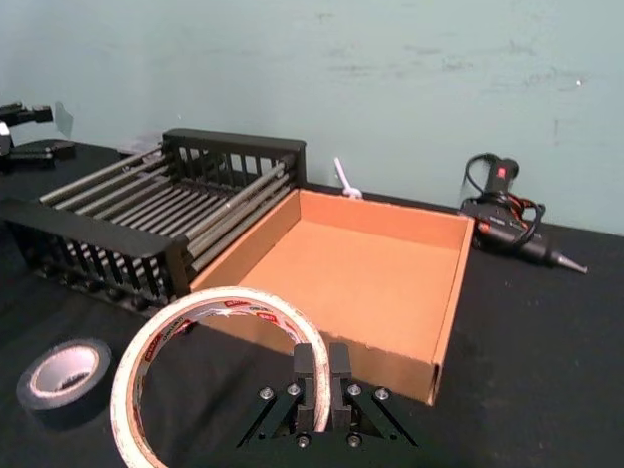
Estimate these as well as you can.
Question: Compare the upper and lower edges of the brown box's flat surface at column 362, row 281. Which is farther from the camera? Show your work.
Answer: Normal (right, down, forward): x=-0.05, y=-0.85, z=-0.52
Result: Upper

